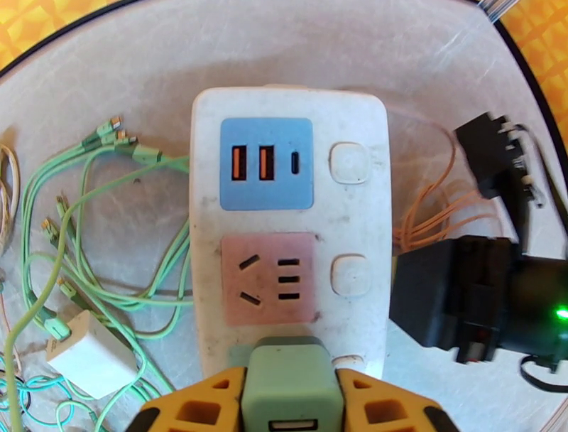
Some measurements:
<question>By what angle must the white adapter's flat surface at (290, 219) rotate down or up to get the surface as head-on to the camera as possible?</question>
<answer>Turn it down by 1 deg.</answer>
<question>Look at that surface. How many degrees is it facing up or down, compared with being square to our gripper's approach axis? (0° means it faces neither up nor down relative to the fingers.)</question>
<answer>Up by 26 deg.</answer>
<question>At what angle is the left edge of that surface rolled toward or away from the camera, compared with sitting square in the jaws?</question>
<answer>Toward the camera by 7 deg.</answer>
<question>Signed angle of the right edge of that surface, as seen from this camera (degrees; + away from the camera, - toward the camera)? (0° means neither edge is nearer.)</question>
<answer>8</answer>
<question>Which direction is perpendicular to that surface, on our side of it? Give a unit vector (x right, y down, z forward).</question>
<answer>x=0.13, y=-0.02, z=-0.99</answer>
